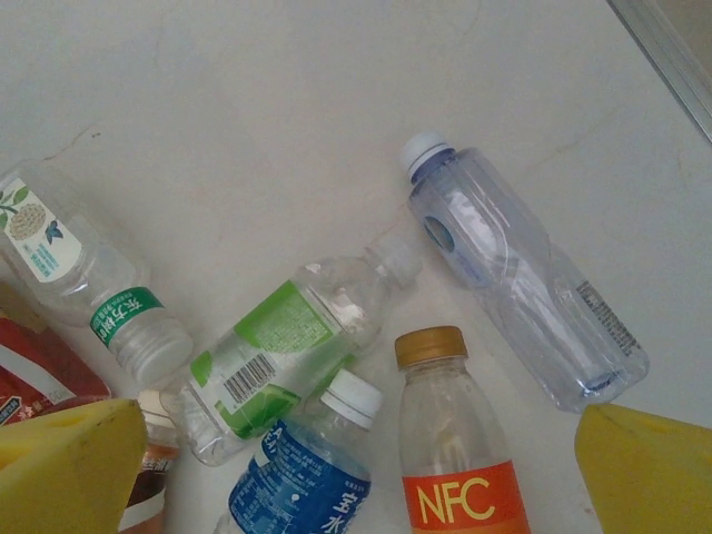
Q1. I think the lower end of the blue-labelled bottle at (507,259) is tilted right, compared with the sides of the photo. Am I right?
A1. Yes

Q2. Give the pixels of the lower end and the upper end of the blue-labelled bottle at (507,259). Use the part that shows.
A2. (615,397) and (412,139)

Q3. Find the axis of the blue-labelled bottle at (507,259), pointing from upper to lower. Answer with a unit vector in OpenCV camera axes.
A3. (0.53, 0.80, -0.29)

